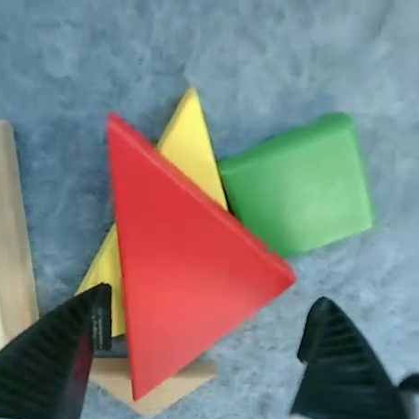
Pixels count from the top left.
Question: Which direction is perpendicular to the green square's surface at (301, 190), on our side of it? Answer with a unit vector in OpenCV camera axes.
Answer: (0.14, 0.41, -0.90)

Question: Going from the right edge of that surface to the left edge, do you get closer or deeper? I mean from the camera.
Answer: Closer

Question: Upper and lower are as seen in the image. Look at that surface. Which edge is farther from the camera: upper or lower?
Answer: Lower

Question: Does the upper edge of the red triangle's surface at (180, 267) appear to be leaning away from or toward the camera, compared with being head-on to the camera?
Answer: Toward

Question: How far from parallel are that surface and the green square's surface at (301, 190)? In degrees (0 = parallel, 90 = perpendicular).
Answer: 4°

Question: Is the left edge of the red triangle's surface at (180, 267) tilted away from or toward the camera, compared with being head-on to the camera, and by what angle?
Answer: 0°

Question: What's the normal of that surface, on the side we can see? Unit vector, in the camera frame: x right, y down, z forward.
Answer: (0.07, 0.40, -0.92)

